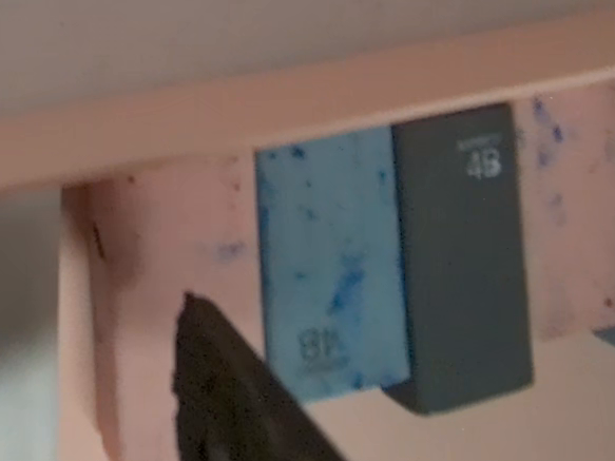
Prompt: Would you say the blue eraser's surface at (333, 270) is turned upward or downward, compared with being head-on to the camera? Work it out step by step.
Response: Normal (right, down, forward): [0.59, 0.31, -0.75]
Result: Down

